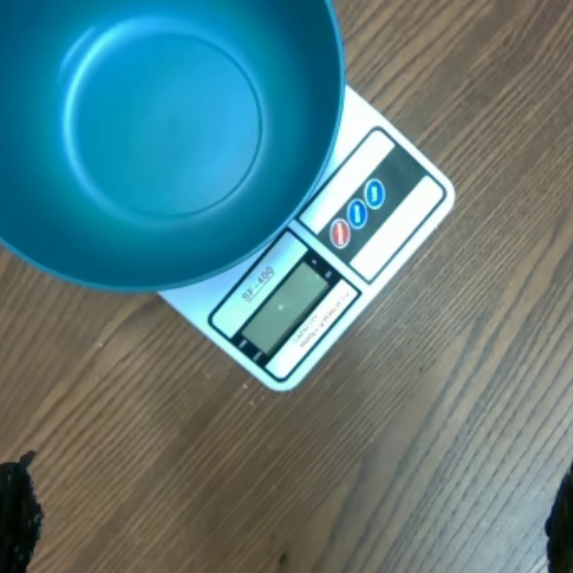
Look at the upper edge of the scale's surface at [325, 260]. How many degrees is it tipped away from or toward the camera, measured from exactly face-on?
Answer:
toward the camera by 1 degree
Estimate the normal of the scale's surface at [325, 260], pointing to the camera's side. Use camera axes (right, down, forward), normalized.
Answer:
x=0.05, y=0.07, z=-1.00
